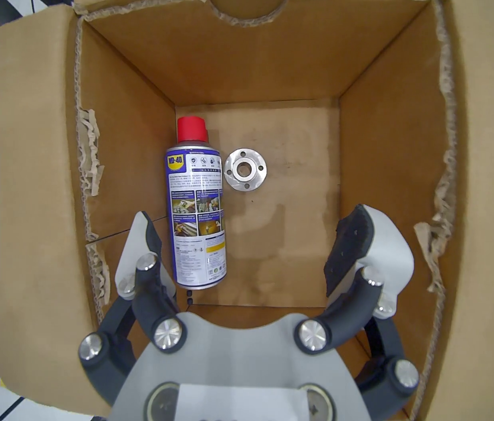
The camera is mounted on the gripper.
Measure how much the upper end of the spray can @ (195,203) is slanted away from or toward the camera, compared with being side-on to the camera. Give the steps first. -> Ends: upper (188,116); lower (203,288)
Axis, lower to upper (right, down, forward): x=-0.07, y=-0.99, z=-0.11
Result: Toward by 4°
